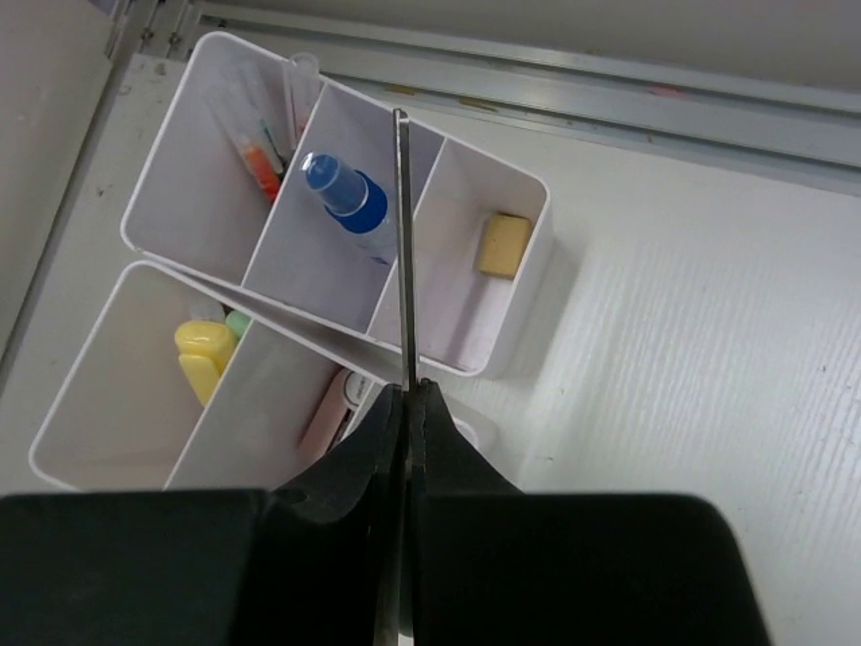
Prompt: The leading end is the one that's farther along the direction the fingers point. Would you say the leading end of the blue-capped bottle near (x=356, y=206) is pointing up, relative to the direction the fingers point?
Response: No

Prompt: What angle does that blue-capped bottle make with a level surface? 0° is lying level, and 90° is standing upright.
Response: 76°

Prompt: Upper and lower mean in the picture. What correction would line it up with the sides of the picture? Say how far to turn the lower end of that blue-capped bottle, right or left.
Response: Turn it 37° left

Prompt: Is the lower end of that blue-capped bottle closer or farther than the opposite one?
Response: Farther

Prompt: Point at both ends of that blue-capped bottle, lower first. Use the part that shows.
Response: (x=396, y=260) and (x=314, y=149)

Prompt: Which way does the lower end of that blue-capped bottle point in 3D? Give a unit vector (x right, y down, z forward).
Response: x=0.30, y=0.37, z=0.88

